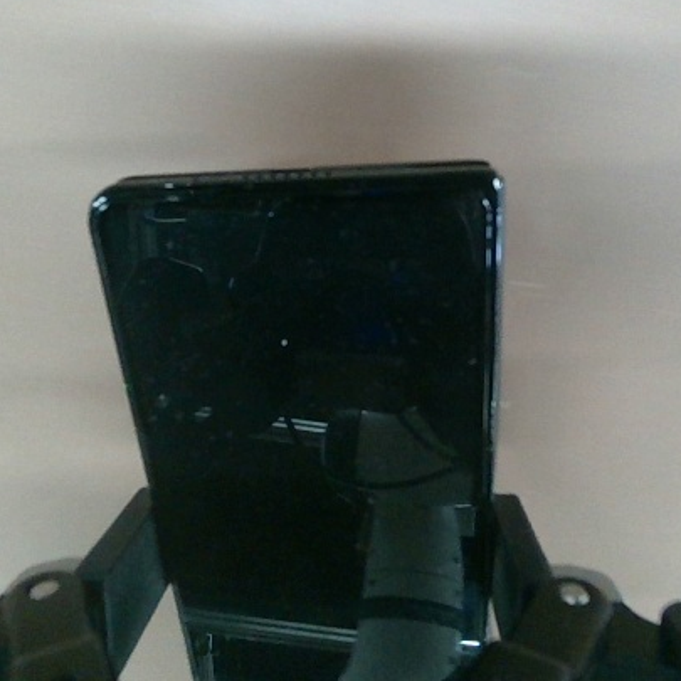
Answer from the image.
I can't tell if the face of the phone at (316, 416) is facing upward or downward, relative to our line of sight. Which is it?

Down.

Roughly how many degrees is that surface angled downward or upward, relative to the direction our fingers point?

Down by 14°.

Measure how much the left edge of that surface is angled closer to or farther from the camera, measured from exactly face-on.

Farther by 9°.

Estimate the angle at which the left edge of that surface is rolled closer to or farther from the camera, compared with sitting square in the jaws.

Farther by 4°.

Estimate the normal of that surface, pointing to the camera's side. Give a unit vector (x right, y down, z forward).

x=-0.10, y=0.44, z=-0.89

